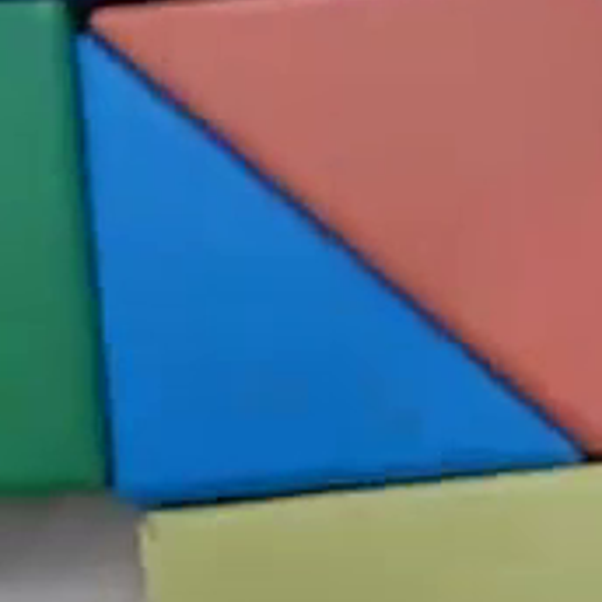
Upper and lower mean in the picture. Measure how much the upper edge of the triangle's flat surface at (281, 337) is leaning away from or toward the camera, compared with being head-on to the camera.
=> 6 degrees away.
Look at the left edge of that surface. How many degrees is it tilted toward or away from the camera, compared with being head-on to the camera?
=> 2 degrees away.
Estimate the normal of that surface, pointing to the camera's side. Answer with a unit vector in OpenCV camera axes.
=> x=-0.02, y=-0.13, z=-0.99
